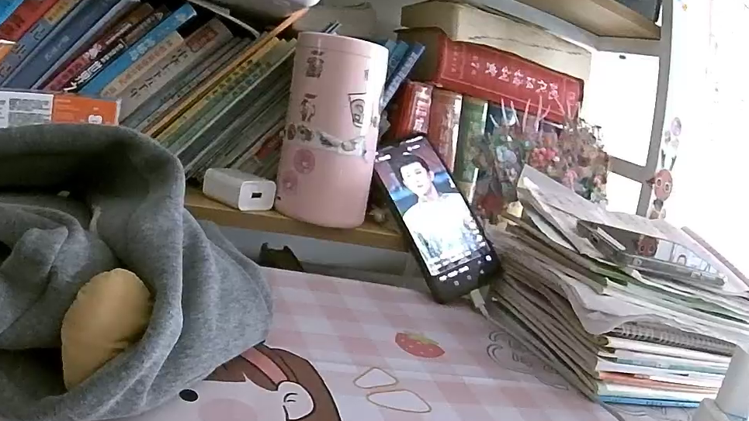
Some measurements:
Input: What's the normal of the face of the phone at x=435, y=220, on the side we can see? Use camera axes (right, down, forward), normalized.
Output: [0.14, -0.45, -0.88]
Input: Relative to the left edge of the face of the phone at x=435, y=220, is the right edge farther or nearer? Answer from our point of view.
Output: farther
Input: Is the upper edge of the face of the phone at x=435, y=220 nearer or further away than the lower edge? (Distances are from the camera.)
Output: further away
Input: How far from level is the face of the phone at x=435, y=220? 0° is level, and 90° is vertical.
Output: 52 deg
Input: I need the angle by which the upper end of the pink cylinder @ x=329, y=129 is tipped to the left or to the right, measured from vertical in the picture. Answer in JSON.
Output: {"direction": "right", "degrees": 8}
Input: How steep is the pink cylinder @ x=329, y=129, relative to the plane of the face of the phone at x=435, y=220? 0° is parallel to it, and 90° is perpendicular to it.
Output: 36 deg
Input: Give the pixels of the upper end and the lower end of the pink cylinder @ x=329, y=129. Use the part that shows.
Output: x=342, y=35 and x=314, y=223
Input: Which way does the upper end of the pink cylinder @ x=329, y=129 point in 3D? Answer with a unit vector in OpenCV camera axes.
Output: [0.21, -0.97, -0.14]
